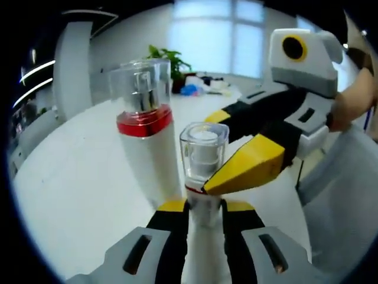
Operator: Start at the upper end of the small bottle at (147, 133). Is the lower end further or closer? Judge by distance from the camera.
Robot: further
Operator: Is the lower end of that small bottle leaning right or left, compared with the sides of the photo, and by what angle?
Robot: 9° right
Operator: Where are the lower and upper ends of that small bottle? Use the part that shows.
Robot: (165, 206) and (142, 59)
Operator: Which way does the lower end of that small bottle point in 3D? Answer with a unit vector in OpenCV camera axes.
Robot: (0.05, 0.91, 0.40)
